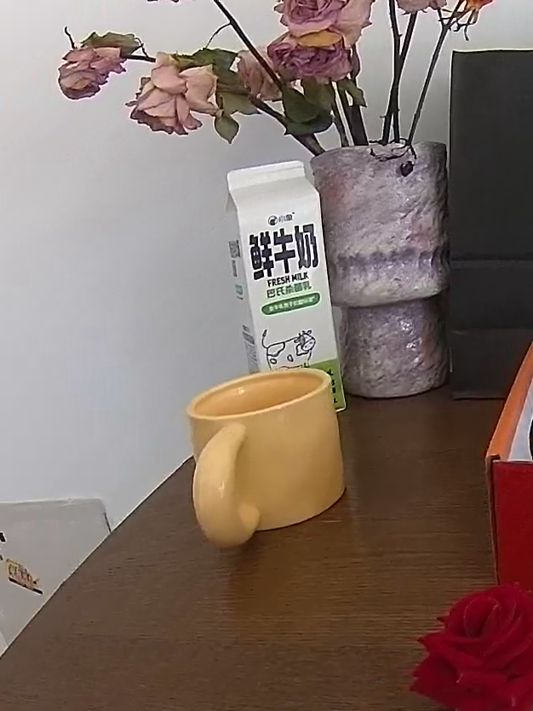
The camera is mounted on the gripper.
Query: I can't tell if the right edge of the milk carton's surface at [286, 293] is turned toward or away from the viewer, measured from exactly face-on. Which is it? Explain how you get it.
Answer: Normal (right, down, forward): (0.21, 0.14, -0.97)
Result: Away
